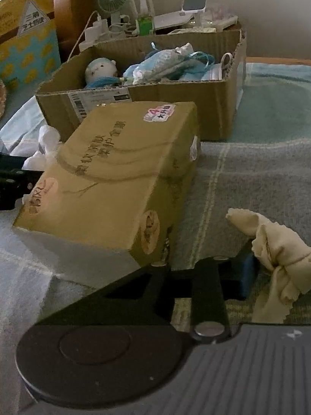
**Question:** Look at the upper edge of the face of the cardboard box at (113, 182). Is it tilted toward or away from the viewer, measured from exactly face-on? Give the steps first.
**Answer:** Normal (right, down, forward): x=-0.25, y=-0.62, z=-0.74
Result: Away from the viewer.

